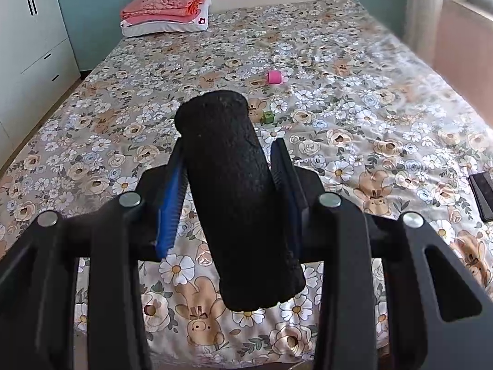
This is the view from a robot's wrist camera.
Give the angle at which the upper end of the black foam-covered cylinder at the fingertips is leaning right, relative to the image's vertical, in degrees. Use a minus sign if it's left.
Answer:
-17
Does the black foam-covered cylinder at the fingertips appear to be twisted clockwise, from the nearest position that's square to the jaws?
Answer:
No.
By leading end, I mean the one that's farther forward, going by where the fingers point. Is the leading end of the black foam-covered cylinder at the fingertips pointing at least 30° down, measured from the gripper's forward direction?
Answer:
No.
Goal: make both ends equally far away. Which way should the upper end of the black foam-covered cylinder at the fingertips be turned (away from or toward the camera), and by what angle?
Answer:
0°.
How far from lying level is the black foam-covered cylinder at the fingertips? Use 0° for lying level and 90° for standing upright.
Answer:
38°.
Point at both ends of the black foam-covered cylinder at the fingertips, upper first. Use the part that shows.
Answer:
(205, 92) and (271, 307)
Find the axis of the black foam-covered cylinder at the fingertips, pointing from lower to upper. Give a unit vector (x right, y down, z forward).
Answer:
(-0.29, -0.96, 0.05)
